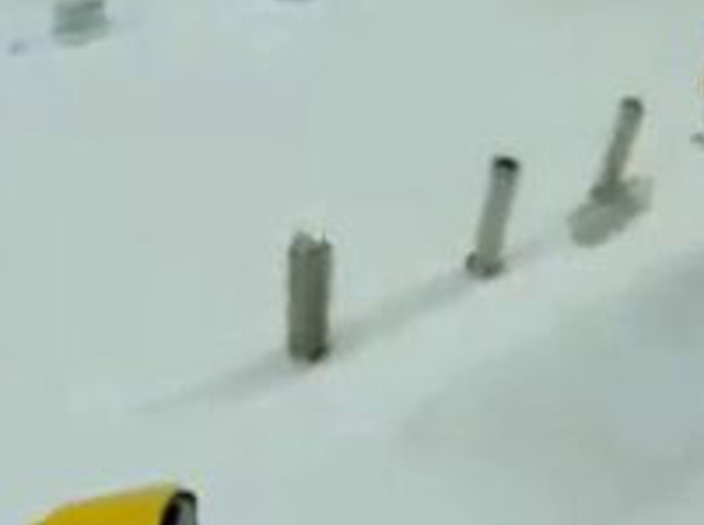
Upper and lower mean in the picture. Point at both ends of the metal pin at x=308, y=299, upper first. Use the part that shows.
x=311, y=235 and x=307, y=362
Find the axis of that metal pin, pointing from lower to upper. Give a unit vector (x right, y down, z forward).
[0.07, -0.73, -0.67]
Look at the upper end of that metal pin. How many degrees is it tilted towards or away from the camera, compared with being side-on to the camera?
46° towards
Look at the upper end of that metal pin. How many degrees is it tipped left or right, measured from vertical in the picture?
2° right
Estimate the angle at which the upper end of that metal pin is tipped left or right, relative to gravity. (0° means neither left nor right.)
1° right
